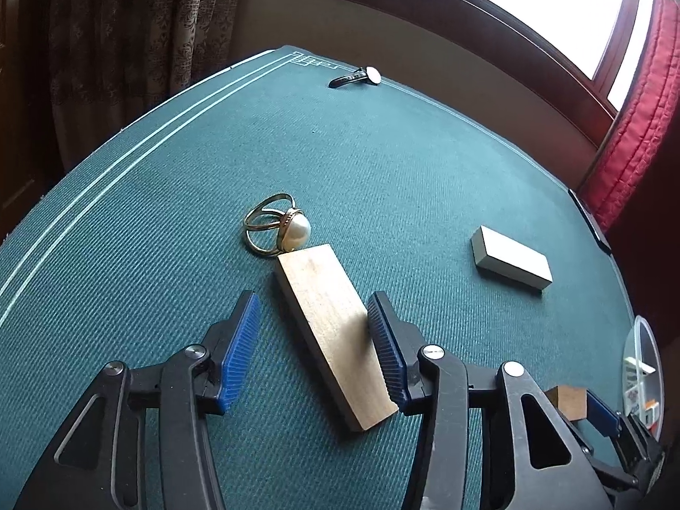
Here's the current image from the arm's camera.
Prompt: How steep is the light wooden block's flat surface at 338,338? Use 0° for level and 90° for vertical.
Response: 2 degrees

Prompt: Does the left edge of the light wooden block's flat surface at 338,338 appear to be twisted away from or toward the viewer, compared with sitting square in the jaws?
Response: toward the viewer

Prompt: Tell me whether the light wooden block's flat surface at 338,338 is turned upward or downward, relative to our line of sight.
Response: upward

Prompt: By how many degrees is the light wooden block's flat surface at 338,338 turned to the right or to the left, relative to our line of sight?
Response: to the right by 19 degrees

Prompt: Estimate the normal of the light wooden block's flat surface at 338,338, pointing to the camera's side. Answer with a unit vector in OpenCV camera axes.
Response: [0.31, -0.54, -0.78]

